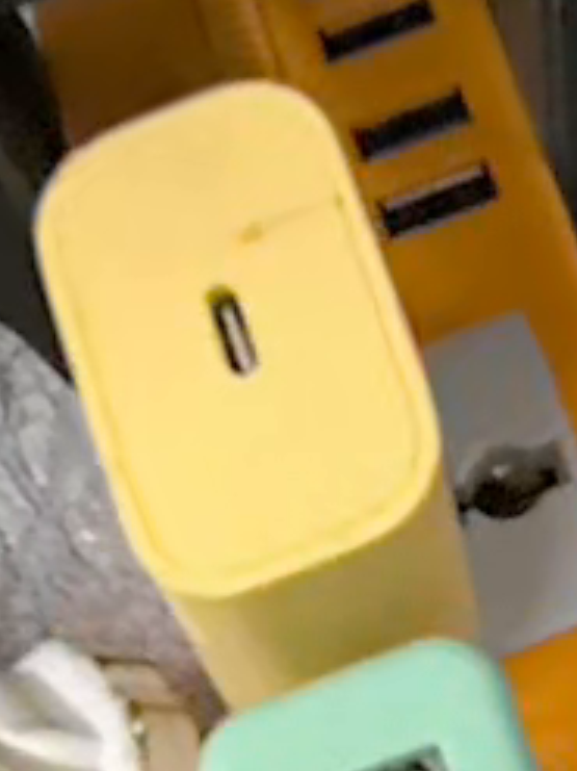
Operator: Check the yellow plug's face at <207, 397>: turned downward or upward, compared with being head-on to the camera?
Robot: up
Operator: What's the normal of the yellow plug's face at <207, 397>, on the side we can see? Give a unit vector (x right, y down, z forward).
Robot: (-0.18, -0.36, -0.91)
